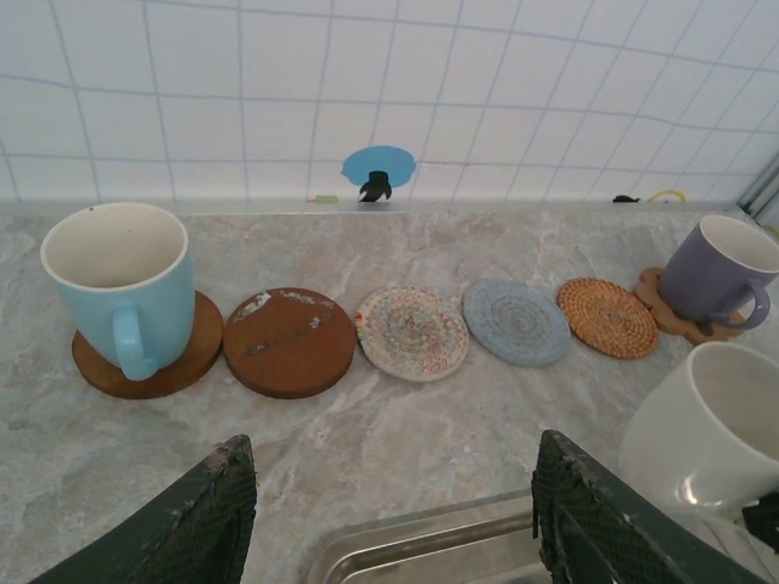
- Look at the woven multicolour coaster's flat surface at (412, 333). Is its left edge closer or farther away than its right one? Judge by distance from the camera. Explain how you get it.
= Normal (right, down, forward): (0.19, -0.68, -0.71)
Result: closer
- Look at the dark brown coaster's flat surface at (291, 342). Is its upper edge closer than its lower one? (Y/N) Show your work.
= Normal (right, down, forward): (0.18, -0.68, -0.71)
Result: N
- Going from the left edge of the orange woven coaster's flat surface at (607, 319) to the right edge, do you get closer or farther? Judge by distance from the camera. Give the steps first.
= Normal (right, down, forward): (0.17, -0.68, -0.72)
Result: farther
